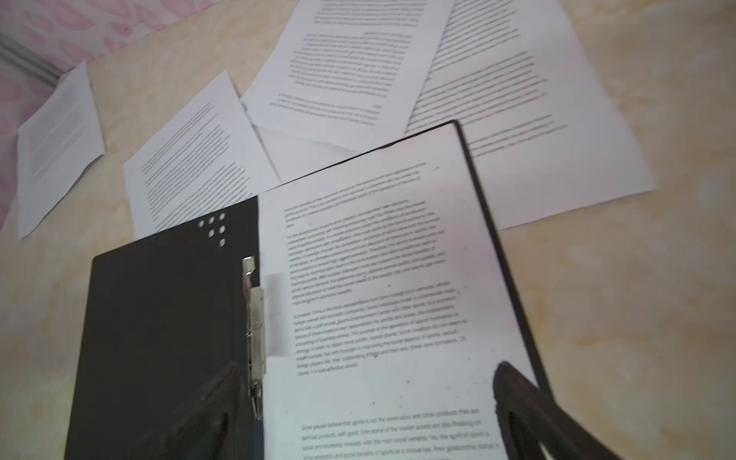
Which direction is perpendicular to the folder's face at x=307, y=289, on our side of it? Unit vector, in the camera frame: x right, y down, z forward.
(-0.30, -0.26, -0.92)
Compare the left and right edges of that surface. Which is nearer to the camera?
Right.
